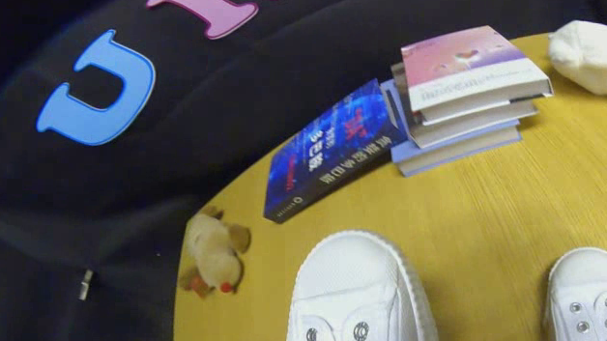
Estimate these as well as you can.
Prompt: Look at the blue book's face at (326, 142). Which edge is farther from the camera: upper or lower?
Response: Upper.

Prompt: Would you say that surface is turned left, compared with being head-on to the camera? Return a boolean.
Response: True

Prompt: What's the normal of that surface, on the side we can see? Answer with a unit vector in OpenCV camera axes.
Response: [-0.76, -0.49, -0.43]

